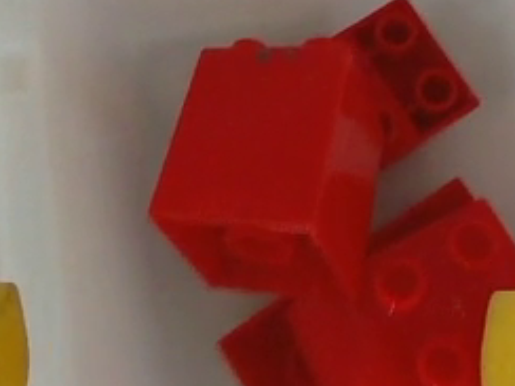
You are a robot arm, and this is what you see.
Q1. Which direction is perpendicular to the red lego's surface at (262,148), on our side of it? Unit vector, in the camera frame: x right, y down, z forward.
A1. [-0.25, -0.53, -0.81]

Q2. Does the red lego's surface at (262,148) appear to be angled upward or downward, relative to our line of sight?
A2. Up.

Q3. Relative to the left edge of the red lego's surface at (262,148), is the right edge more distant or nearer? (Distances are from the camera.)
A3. Nearer.

